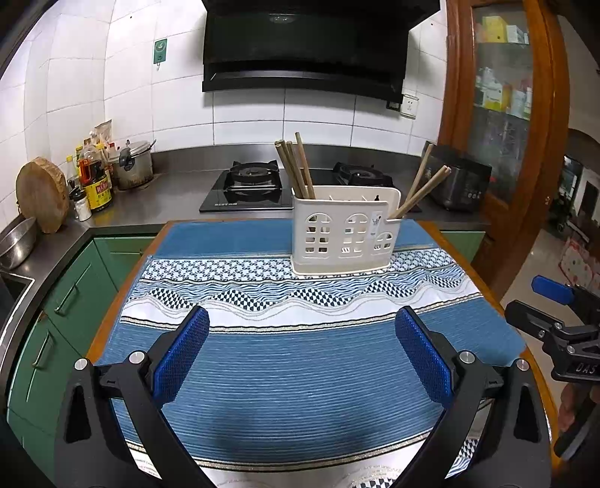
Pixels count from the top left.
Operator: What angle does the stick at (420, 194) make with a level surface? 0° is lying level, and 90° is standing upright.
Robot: 59 deg.
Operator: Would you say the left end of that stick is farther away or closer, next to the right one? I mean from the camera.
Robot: Farther away.
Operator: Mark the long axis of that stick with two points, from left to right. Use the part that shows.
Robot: (391, 220) and (449, 167)
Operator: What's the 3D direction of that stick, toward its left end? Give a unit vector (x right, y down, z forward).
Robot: [-0.40, 0.49, 0.77]
